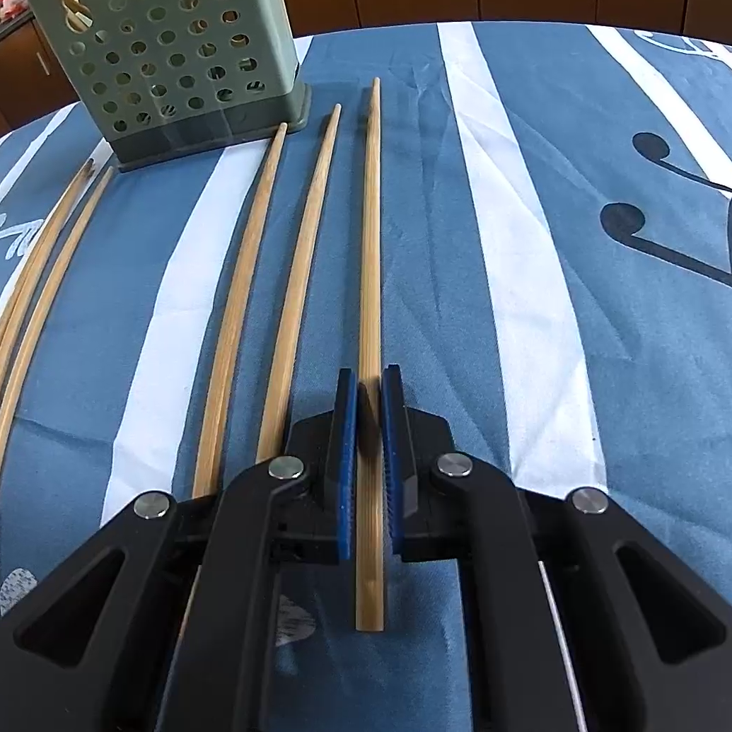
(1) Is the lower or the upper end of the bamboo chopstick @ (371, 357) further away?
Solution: the upper end
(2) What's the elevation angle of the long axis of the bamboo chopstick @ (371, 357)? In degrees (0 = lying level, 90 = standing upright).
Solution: 0°
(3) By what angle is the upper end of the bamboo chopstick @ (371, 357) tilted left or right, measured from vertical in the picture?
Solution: right by 1°
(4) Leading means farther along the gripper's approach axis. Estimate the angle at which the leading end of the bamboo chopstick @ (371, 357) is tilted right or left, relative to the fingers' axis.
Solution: right by 1°
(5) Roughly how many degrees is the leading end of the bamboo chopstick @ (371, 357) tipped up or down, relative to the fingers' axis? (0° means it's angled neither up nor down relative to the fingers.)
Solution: up by 36°
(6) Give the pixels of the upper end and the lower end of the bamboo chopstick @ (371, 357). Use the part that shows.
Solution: (374, 78) and (367, 631)
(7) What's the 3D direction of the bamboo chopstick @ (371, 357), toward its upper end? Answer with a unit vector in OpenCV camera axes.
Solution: (0.02, -0.90, 0.44)
